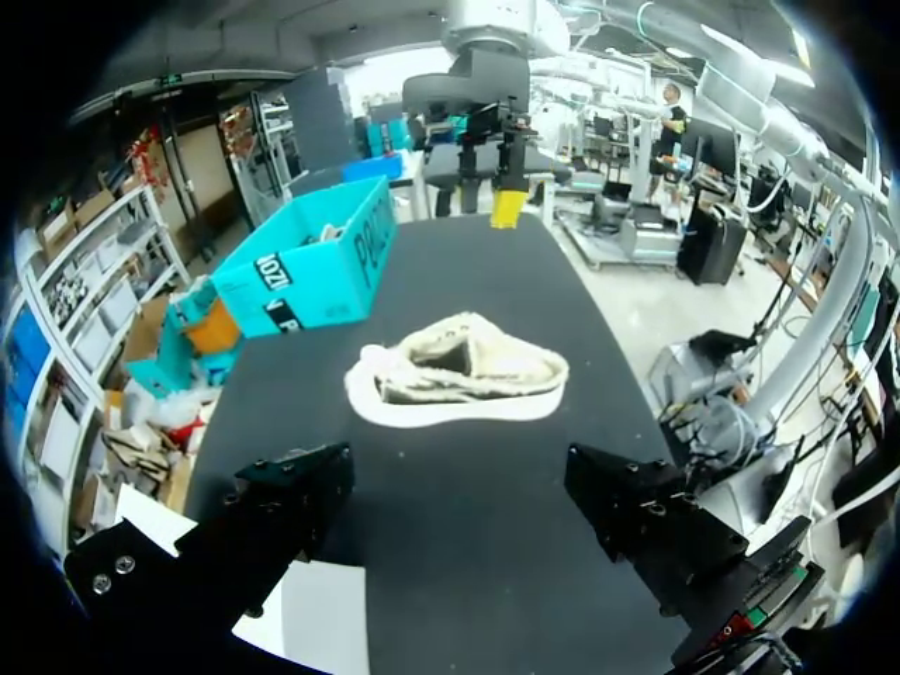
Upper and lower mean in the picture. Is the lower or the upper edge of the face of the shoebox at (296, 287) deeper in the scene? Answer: The lower edge
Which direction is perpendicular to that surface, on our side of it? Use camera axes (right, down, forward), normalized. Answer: [0.04, 0.69, -0.72]
